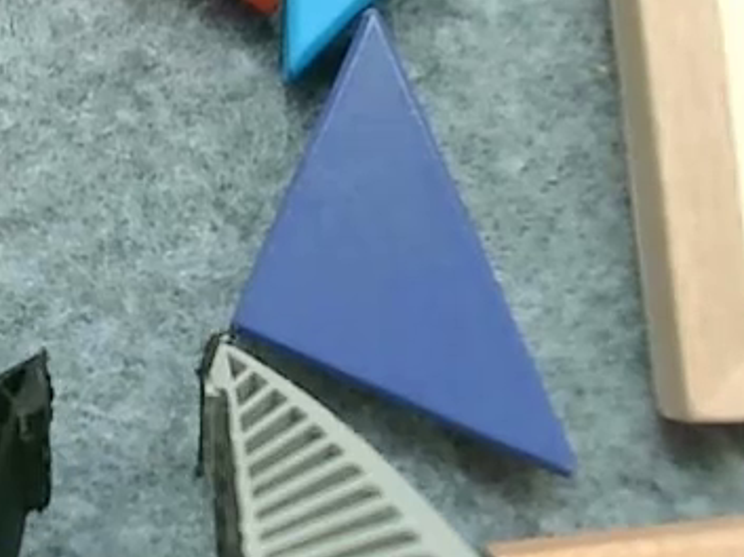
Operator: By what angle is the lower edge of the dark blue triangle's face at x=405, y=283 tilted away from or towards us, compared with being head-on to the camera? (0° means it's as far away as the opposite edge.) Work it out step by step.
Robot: Normal (right, down, forward): [0.16, -0.08, -0.98]
Result: towards by 4 degrees
